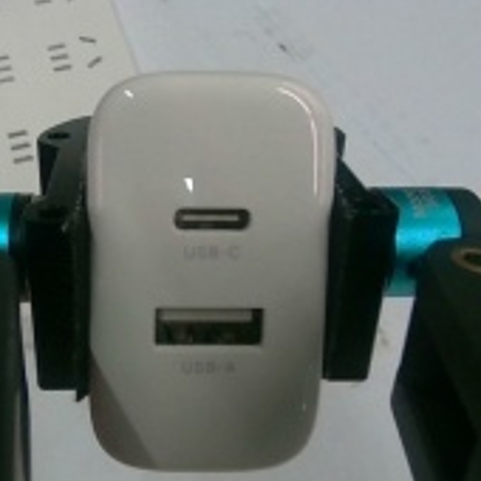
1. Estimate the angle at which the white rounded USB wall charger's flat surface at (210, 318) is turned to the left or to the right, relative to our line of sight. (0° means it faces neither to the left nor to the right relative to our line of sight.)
right by 5°
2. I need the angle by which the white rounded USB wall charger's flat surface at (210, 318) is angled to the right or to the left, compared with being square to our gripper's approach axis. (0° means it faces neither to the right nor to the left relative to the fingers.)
left by 3°
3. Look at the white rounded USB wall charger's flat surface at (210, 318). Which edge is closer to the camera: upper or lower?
upper
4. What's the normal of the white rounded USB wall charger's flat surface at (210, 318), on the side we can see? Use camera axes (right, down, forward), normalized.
(0.13, 0.15, -0.98)
